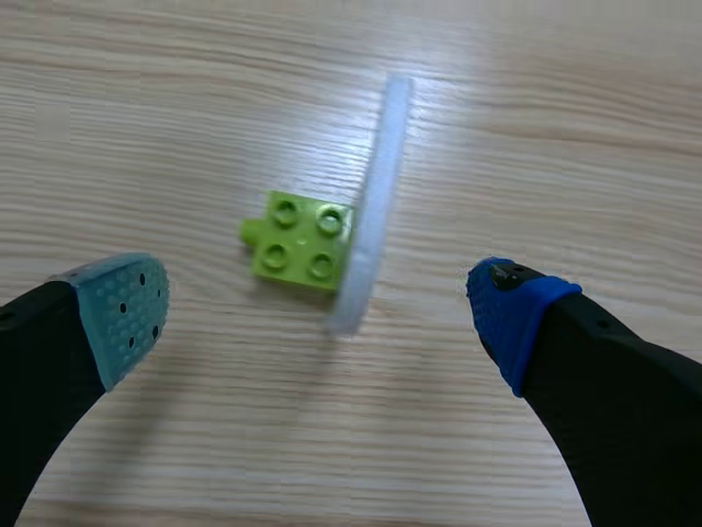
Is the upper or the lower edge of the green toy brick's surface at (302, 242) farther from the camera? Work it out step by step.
Normal (right, down, forward): x=0.05, y=-0.17, z=-0.98
Result: Upper.
